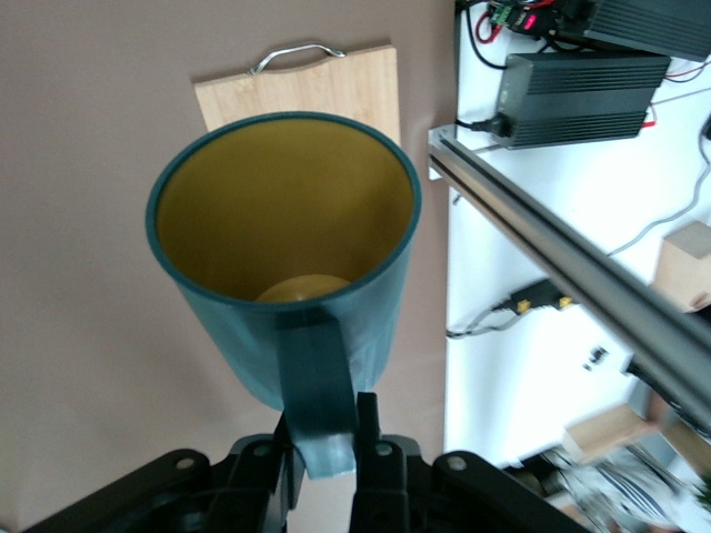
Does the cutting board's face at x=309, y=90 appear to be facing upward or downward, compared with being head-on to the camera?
downward
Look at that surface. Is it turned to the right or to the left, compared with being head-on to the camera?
to the right
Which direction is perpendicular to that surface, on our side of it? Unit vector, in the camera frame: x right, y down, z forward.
x=0.32, y=0.58, z=-0.75
